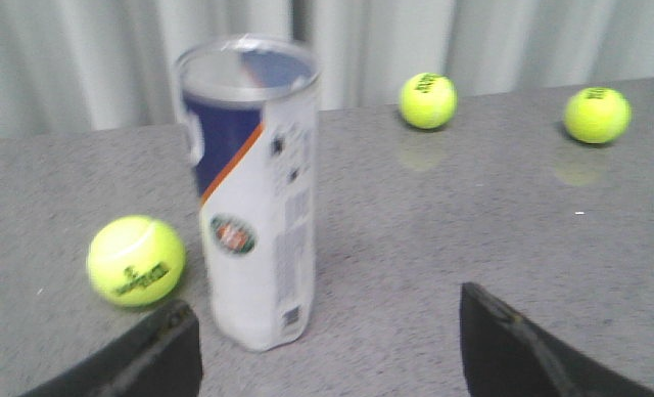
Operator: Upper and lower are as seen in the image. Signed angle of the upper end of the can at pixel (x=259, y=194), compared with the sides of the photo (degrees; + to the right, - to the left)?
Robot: -3
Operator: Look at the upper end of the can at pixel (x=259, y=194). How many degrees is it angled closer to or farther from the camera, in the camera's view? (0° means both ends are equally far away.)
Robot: Closer by 43 degrees.
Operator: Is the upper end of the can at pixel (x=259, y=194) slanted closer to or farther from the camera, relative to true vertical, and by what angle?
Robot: Closer by 1 degree.
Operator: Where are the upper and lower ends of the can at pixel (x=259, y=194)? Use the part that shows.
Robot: (x=251, y=34) and (x=266, y=350)
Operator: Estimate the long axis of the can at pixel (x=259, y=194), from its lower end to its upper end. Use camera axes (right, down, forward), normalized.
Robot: (0.05, -0.78, -0.62)
